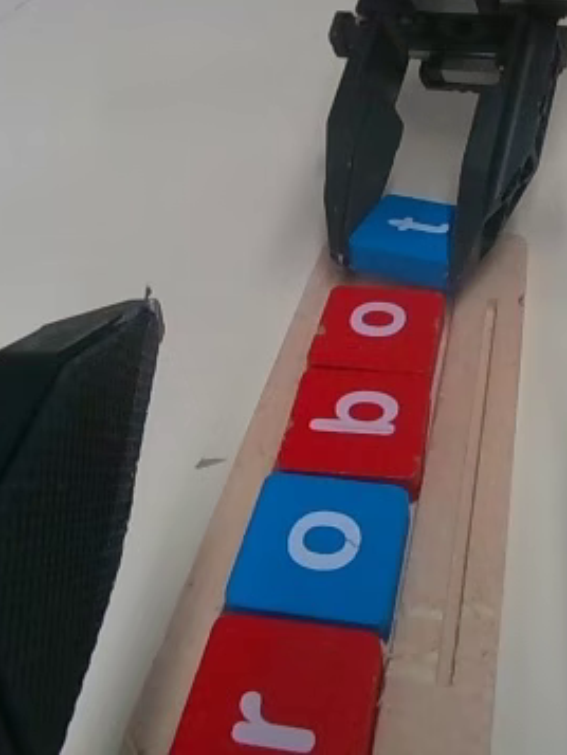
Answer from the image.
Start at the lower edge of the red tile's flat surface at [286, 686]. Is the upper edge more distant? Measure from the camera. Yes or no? yes
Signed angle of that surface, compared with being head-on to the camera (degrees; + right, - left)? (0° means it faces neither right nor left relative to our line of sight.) -9
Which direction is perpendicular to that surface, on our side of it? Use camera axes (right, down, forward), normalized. x=-0.13, y=-0.73, z=-0.67
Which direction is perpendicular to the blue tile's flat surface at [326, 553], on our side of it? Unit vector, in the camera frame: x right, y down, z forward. x=-0.11, y=-0.75, z=-0.65
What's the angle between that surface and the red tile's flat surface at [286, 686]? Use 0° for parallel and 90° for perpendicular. 2°
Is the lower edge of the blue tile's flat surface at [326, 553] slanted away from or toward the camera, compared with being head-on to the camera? toward
